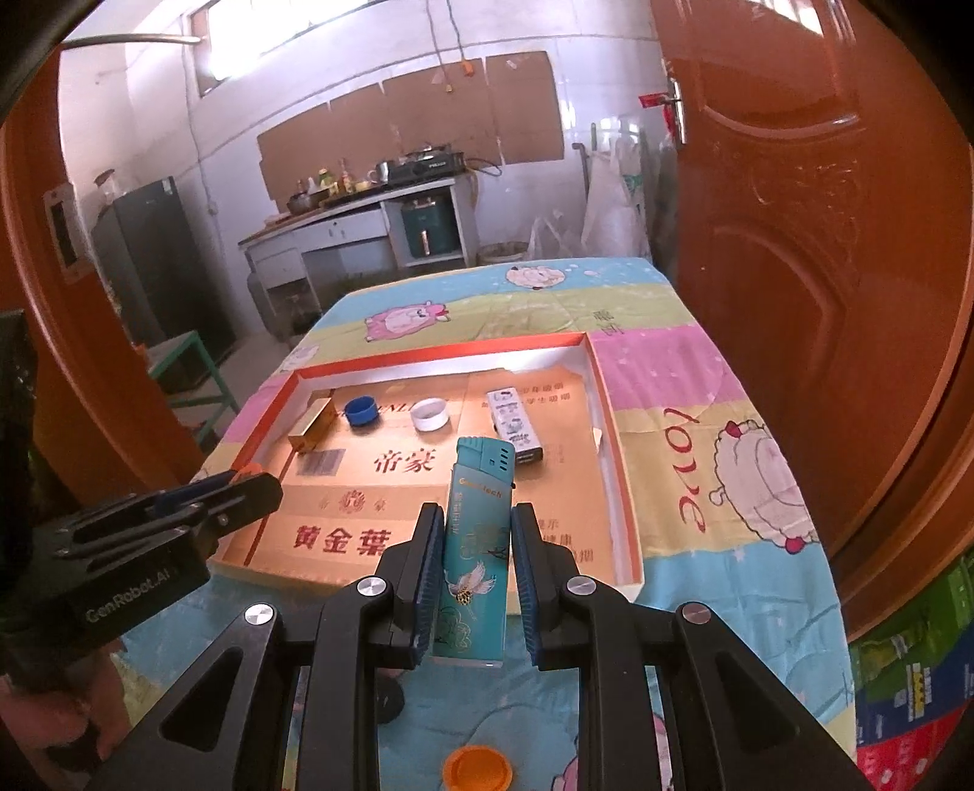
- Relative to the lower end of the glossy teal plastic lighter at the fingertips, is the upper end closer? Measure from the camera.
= No
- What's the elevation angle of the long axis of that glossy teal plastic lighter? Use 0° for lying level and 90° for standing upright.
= 12°
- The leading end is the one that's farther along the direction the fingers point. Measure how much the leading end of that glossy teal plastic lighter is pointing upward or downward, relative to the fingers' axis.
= Upward by 38°
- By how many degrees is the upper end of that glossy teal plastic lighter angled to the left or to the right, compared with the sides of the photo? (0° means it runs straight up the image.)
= To the right by 4°
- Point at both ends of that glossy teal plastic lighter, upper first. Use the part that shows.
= (485, 437) and (469, 664)
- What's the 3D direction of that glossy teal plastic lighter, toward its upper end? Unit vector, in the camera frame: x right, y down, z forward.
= [0.05, -0.76, 0.64]
